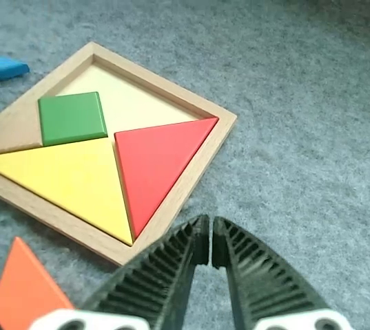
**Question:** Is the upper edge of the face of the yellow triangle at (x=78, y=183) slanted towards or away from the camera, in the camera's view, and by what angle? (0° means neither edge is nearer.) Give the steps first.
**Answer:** Normal (right, down, forward): x=0.08, y=-0.50, z=-0.86
Result: Away from the camera by 27°

